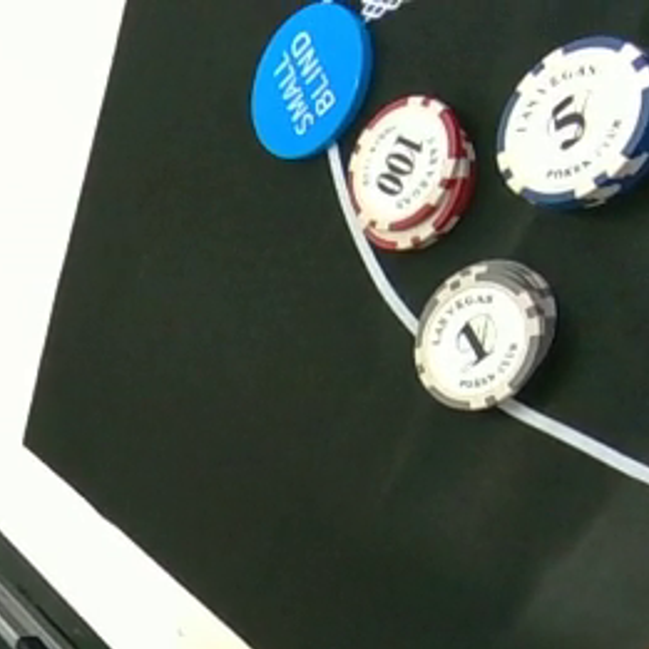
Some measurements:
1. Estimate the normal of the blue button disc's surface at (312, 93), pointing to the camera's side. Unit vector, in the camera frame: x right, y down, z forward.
x=-0.65, y=-0.08, z=-0.76
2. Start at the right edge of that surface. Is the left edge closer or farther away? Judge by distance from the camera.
Farther away
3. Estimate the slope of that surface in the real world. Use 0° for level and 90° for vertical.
1 deg
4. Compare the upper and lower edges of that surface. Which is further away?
Upper
